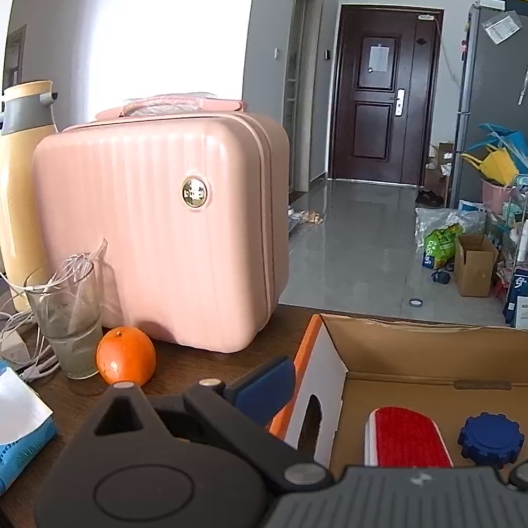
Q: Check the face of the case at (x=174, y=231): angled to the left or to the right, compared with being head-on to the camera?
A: Left
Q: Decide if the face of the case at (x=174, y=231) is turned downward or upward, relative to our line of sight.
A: Down
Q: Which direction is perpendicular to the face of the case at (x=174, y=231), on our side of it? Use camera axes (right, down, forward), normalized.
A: x=-0.32, y=0.40, z=-0.86
